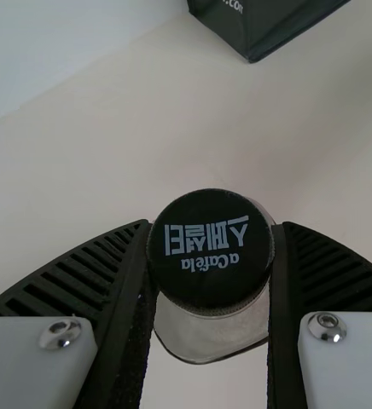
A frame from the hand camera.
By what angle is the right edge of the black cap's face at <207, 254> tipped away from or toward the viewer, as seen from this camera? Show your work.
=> Normal (right, down, forward): x=-0.15, y=-0.41, z=-0.90
Result: 6 deg toward
